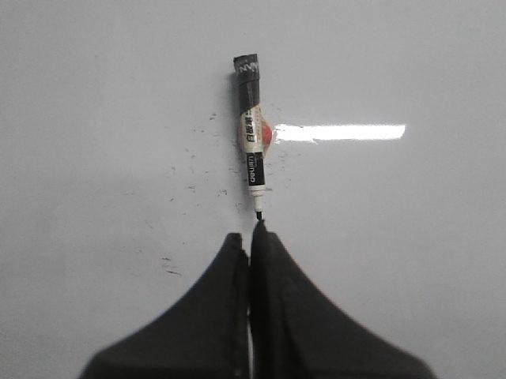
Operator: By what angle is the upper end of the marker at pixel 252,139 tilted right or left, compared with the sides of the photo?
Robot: Left by 4°
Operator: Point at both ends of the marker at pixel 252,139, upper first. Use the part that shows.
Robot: 246,54 and 259,220
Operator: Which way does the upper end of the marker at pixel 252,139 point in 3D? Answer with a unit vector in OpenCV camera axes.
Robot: (-0.08, -0.99, -0.11)
